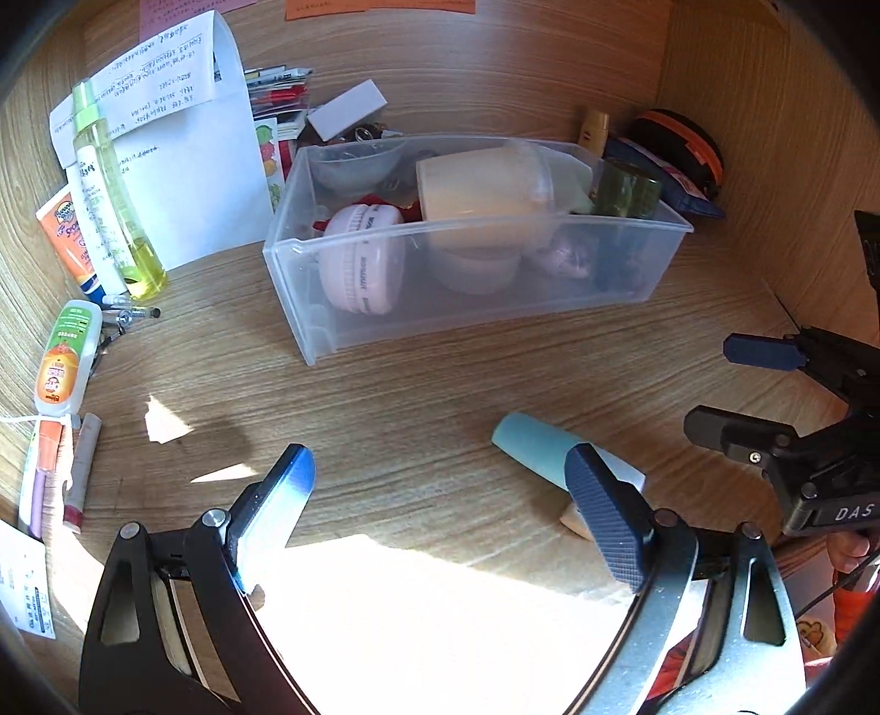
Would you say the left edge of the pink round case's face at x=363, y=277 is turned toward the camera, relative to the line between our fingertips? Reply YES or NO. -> YES
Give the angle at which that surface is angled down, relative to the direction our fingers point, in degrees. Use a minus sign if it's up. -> 40
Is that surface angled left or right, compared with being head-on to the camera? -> right
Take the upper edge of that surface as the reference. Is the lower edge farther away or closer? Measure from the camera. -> farther away
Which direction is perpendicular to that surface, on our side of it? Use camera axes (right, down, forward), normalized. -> (0.26, 0.80, -0.54)
